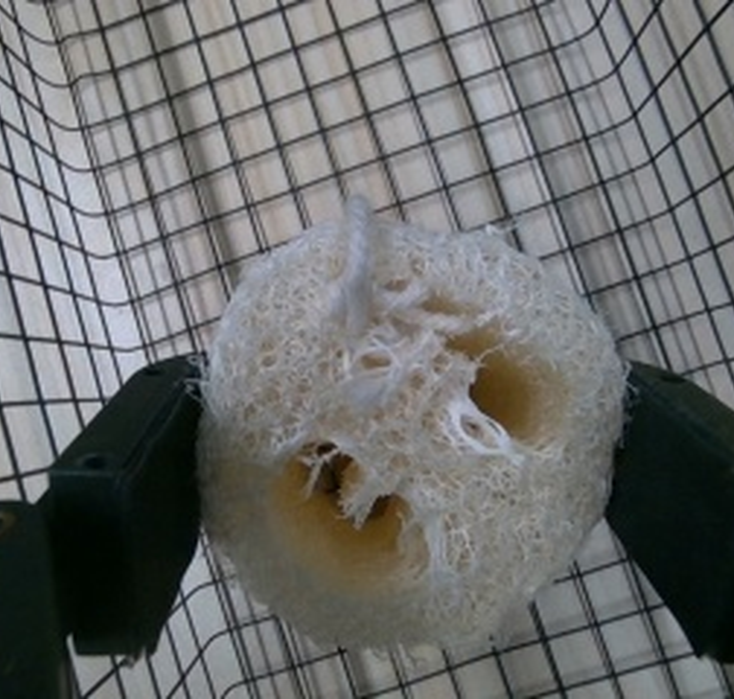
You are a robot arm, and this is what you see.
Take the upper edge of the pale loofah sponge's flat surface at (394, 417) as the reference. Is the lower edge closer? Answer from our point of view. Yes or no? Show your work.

Normal (right, down, forward): x=0.06, y=0.16, z=-0.98
Result: No

